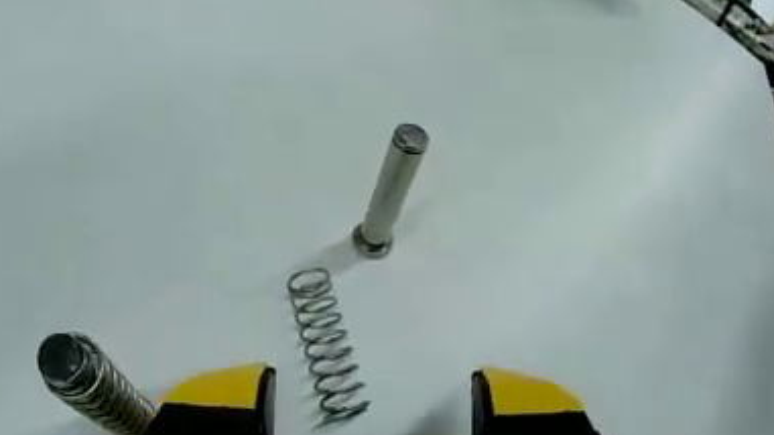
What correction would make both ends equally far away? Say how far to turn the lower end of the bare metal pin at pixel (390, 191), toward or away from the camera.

Turn it toward the camera by 46 degrees.

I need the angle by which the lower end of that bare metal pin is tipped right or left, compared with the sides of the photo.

Left by 20 degrees.

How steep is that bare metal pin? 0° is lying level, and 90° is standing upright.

90 degrees.

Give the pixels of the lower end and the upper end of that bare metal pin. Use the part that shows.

(366, 257) and (414, 124)

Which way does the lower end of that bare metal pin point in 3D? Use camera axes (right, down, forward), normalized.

[-0.24, 0.62, 0.75]

